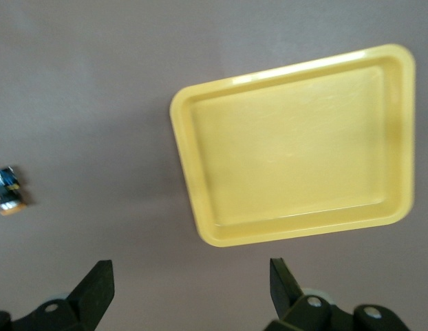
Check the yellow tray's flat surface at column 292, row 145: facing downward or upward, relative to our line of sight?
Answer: down
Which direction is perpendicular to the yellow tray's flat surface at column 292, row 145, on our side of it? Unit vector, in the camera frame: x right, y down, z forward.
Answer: (-0.07, 0.31, -0.95)
